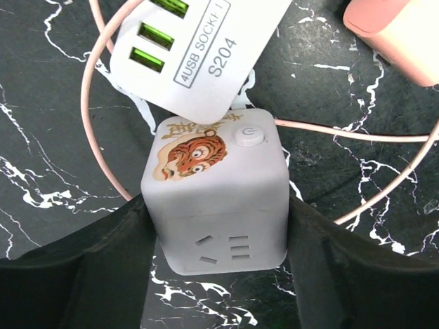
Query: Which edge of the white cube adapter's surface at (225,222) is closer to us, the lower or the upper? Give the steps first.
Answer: Normal (right, down, forward): (0.00, 0.56, -0.83)
Result: Upper.
